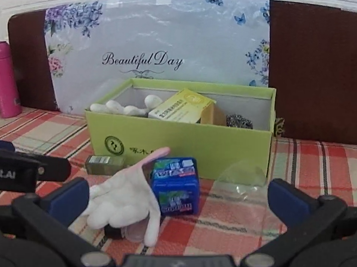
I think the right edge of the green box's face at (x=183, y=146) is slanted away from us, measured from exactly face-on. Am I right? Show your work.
Normal (right, down, forward): (-0.33, 0.50, -0.80)
Result: no

